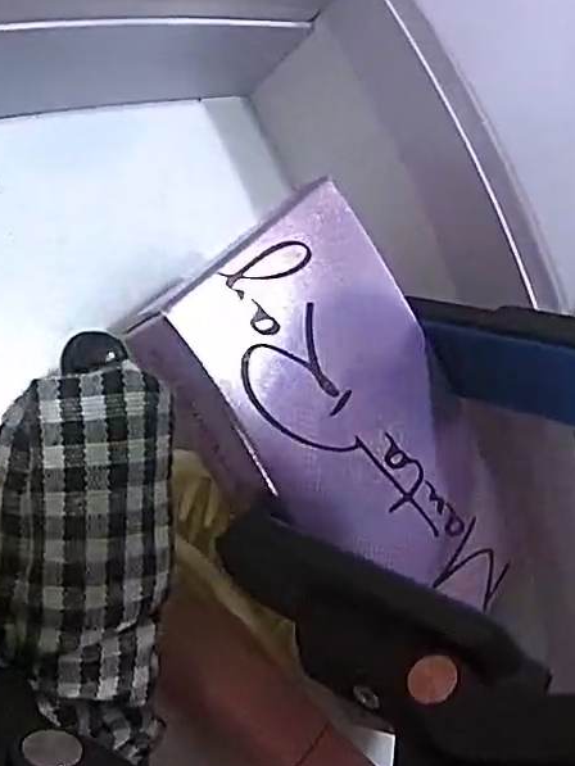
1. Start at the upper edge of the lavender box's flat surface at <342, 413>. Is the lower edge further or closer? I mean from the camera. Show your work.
Normal (right, down, forward): x=0.59, y=-0.16, z=-0.79
Result: Closer
